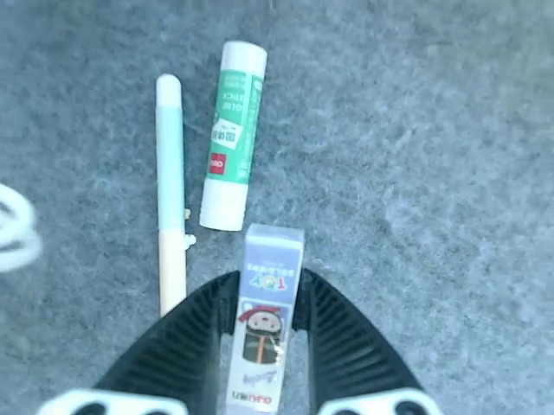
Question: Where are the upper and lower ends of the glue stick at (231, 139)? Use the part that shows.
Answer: (245, 42) and (219, 229)

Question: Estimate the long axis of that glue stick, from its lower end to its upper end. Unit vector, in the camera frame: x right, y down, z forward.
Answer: [0.15, -0.99, -0.08]

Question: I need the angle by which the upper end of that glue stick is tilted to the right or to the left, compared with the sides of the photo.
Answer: 8° right.

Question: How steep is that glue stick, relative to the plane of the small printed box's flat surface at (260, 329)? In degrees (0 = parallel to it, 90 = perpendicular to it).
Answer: 10°.

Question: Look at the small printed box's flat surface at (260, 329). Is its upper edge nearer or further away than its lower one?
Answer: Nearer.

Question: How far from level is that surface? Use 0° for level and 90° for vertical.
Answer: 11°.

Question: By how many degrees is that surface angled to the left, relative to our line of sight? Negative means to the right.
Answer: 9

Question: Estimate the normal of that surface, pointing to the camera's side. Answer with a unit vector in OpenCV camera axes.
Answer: [-0.11, 0.24, -0.97]

